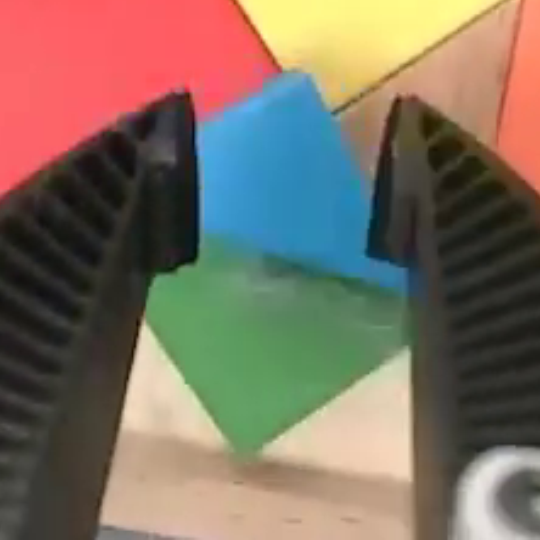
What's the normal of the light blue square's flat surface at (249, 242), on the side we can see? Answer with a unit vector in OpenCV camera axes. [-0.01, 0.39, -0.92]
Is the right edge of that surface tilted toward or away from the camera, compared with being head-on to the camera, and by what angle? Toward by 2 deg.
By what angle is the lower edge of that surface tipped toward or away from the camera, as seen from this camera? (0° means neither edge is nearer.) Away by 22 deg.
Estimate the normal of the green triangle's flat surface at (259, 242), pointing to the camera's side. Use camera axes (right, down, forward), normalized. [0.00, 0.39, -0.92]
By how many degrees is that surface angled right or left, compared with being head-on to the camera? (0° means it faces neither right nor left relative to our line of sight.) Left by 1 deg.
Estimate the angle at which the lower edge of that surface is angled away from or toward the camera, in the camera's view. Away by 22 deg.
